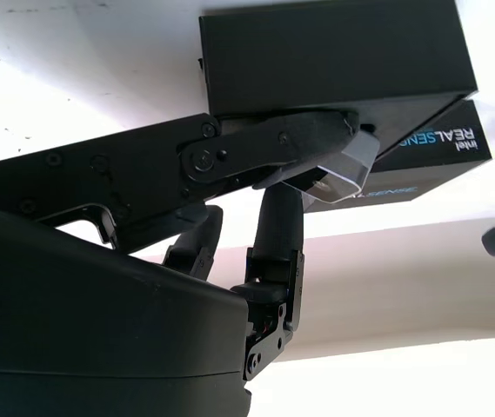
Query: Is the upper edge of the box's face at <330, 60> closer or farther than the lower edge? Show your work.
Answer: Normal (right, down, forward): (0.06, -0.26, -0.96)
Result: farther
